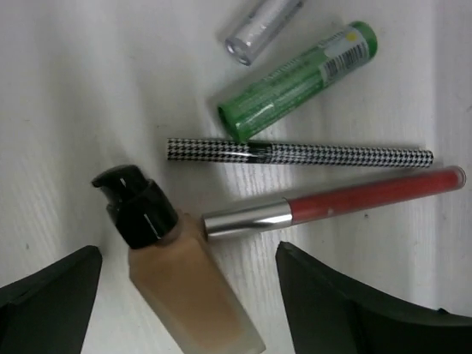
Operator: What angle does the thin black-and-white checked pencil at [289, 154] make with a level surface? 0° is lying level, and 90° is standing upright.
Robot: 2 deg.
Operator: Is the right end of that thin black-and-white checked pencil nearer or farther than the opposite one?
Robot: Farther.
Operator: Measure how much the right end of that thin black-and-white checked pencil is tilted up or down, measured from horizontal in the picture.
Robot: Down by 2 deg.
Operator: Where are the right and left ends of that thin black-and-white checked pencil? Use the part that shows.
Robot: [433, 160] and [167, 149]
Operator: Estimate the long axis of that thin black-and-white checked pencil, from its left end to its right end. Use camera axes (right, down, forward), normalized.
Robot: (0.95, 0.02, 0.32)
